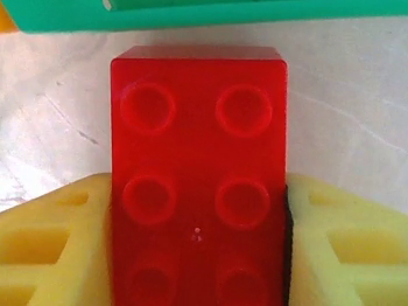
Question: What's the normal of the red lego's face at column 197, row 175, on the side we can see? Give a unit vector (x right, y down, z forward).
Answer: (-0.02, 0.32, -0.95)

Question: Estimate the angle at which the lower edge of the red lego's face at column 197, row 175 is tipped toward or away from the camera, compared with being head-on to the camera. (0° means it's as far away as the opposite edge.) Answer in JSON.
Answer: {"direction": "away", "degrees": 21}

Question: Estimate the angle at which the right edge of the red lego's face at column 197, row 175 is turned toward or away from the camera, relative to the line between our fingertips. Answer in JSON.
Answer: {"direction": "toward", "degrees": 2}

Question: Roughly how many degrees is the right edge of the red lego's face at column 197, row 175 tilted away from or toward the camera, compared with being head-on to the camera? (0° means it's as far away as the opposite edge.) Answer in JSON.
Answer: {"direction": "toward", "degrees": 2}

